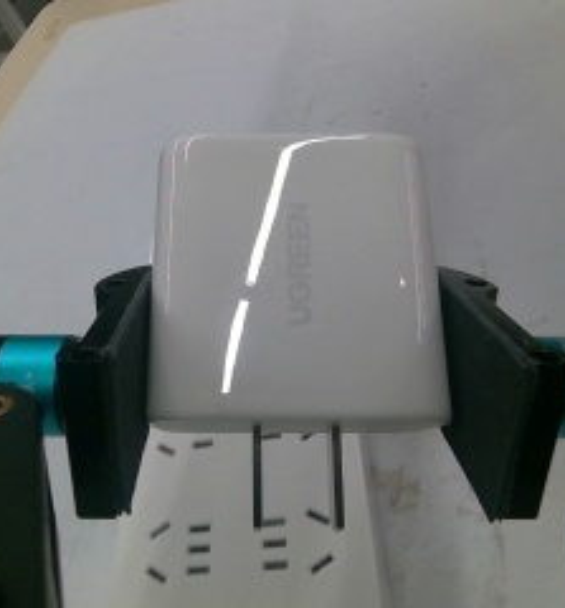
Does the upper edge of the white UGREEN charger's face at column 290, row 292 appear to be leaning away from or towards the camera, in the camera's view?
Away.

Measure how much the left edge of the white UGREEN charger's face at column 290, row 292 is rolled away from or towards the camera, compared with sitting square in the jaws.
Away by 4 deg.

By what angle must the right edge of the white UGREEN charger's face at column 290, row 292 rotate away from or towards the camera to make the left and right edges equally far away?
Turn it towards the camera by 1 deg.

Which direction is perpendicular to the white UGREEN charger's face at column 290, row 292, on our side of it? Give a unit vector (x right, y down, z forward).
[0.00, -0.26, -0.96]

